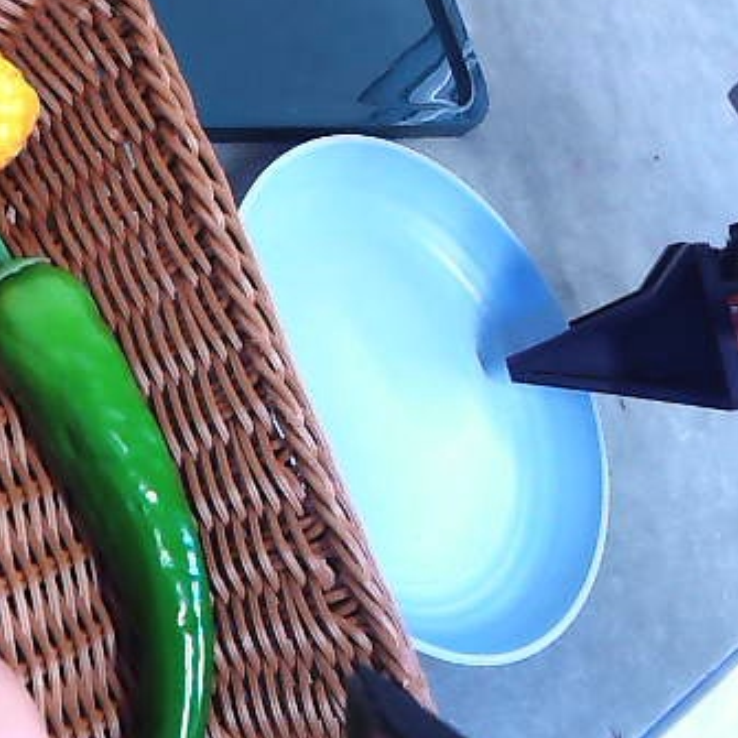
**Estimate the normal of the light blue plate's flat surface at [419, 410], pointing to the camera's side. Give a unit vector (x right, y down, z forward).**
[0.70, -0.34, -0.63]

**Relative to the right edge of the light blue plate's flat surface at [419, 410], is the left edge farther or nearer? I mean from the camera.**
nearer

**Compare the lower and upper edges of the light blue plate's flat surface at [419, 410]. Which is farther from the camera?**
upper

